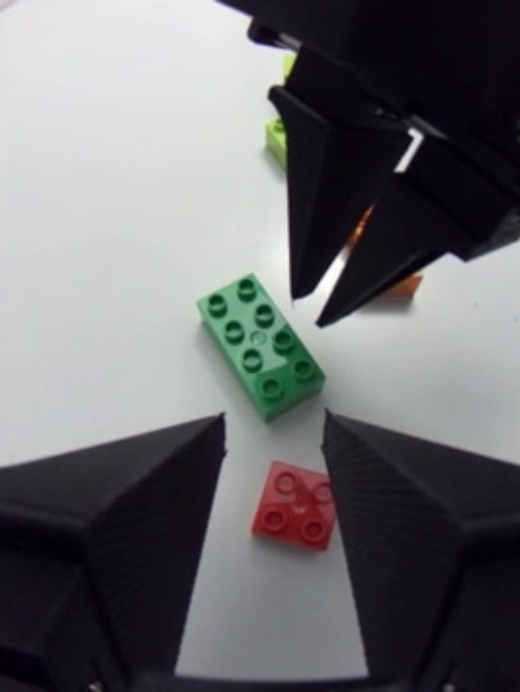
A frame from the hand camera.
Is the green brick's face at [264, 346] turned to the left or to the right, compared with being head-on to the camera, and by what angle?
to the left by 1°

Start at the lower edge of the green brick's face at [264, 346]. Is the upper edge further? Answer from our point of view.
yes

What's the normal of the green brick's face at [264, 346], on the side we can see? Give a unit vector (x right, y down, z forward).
[-0.02, -0.40, -0.92]

